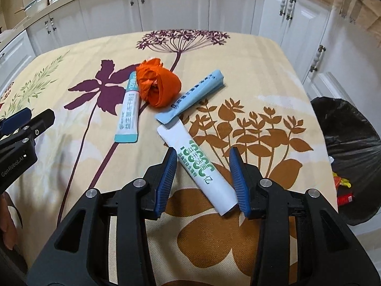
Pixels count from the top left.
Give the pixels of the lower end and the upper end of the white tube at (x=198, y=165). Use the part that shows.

(x=232, y=207) and (x=165, y=121)

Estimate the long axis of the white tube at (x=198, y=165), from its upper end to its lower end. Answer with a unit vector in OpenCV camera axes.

(0.53, 0.68, -0.50)

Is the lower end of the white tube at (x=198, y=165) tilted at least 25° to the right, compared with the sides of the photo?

Yes.

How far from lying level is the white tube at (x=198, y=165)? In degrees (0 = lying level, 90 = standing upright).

4°.

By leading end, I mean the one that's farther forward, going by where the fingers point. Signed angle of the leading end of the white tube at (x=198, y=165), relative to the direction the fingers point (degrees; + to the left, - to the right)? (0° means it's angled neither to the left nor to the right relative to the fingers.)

39

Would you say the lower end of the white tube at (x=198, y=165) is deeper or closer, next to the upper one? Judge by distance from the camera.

Closer.

